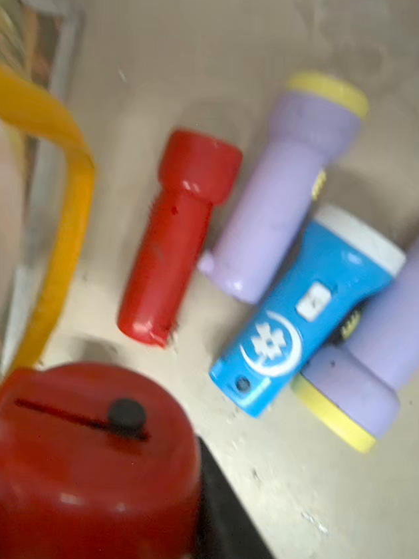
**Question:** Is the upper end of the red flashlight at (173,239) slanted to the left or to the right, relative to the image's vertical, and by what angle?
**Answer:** Right by 20°

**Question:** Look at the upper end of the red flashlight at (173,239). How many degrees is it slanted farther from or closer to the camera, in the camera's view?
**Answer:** Closer by 6°

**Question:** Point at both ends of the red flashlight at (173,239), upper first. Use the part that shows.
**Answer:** (210,136) and (137,340)

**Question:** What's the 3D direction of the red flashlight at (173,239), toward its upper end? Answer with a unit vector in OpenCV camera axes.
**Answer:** (0.37, -0.92, -0.14)

